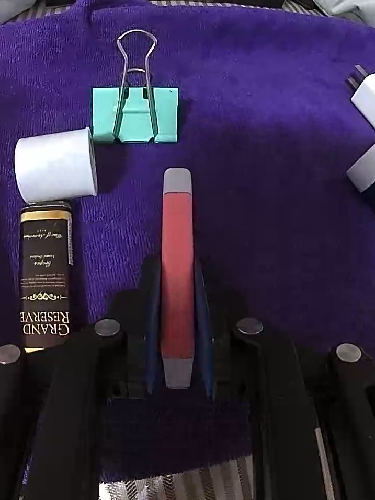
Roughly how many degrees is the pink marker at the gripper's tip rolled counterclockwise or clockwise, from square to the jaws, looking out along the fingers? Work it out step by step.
Ends: upper (177, 168); lower (177, 388)
Axis, lower to upper (right, down, forward): (-0.01, -0.97, 0.25)
Fingers: (-0.05, -0.46, 0.89)
Result: 0°

